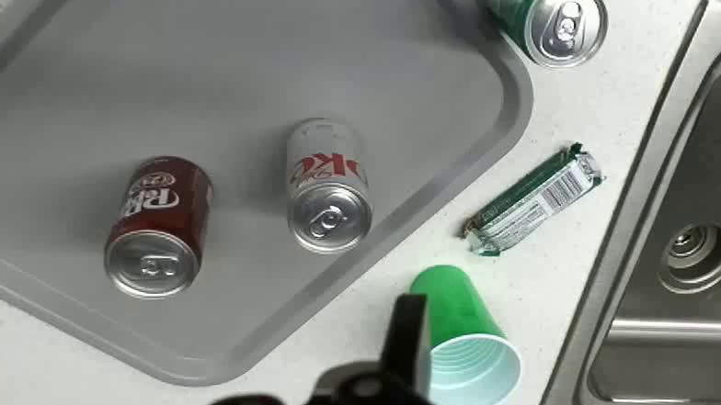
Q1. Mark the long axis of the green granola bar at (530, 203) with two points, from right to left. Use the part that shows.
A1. (591, 156) and (469, 248)

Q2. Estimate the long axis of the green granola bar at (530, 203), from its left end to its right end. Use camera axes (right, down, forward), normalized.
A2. x=0.75, y=-0.61, z=-0.27

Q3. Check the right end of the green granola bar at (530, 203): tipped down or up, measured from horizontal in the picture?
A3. up

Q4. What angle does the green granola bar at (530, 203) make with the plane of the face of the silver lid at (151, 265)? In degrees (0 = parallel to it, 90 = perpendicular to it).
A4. 1°

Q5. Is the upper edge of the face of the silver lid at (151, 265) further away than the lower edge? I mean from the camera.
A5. no

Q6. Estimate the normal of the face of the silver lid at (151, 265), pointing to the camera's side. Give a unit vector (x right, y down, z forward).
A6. x=0.07, y=0.49, z=-0.87

